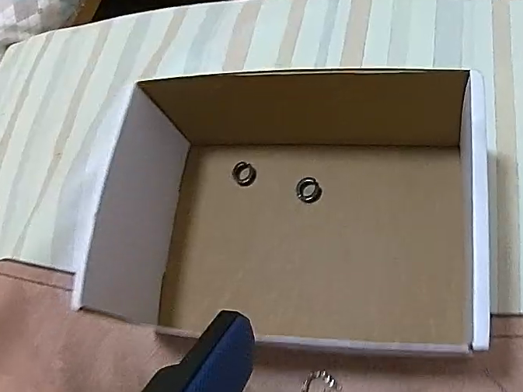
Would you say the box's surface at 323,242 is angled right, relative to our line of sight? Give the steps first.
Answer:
Normal (right, down, forward): (-0.33, -0.35, -0.88)
Result: No
